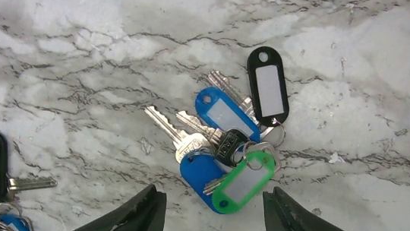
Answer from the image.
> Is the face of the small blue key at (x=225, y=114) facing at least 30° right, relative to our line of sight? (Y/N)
N
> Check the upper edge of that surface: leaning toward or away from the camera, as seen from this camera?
Toward
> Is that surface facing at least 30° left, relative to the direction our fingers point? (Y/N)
N
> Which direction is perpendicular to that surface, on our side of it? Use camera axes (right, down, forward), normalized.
[-0.29, 0.18, -0.94]
